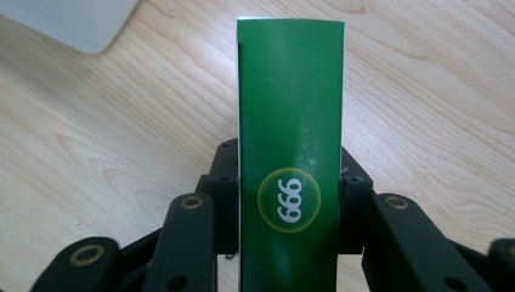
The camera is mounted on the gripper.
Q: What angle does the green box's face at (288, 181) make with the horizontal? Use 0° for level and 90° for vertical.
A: 4 deg.
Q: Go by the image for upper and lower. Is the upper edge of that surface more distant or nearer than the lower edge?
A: Nearer.
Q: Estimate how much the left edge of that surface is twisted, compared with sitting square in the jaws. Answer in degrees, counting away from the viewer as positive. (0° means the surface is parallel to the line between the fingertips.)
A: 1
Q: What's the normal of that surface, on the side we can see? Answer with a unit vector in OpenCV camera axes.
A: (-0.01, 0.08, -1.00)
